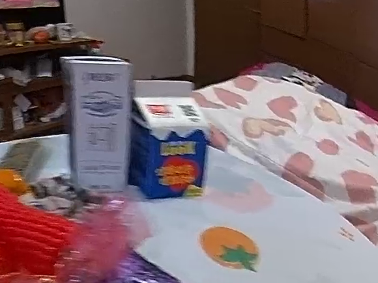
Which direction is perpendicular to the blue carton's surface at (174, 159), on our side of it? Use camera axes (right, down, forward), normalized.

x=0.57, y=0.30, z=-0.77

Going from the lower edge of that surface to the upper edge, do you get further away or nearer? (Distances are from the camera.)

nearer

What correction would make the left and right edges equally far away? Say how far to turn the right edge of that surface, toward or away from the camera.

turn it 35° toward the camera

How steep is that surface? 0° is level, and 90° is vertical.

89°

